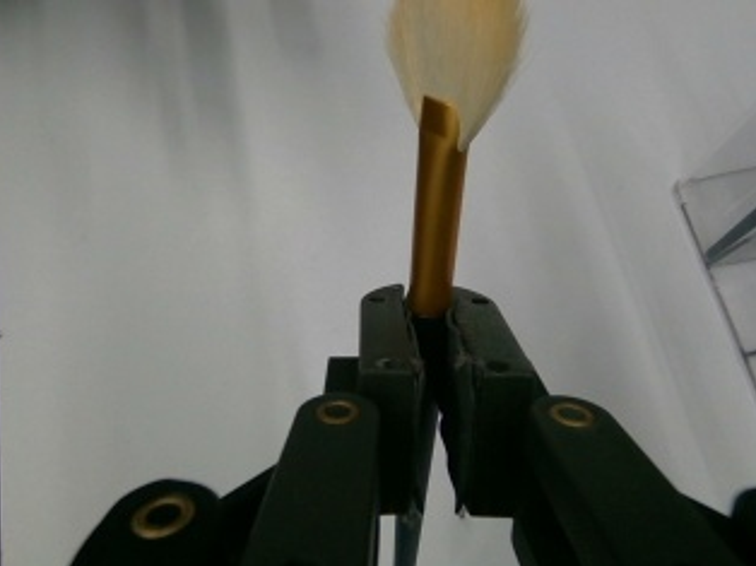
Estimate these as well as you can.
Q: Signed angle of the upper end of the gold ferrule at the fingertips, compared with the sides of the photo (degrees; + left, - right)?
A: -4
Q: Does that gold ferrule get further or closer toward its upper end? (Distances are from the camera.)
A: Closer.
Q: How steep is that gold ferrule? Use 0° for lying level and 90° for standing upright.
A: 46 degrees.
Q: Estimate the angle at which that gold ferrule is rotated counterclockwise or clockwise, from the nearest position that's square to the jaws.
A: 0 degrees.
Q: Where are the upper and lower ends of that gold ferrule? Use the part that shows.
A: (445, 97) and (430, 316)
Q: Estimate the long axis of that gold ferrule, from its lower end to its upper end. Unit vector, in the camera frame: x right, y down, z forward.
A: [0.01, -0.89, -0.45]
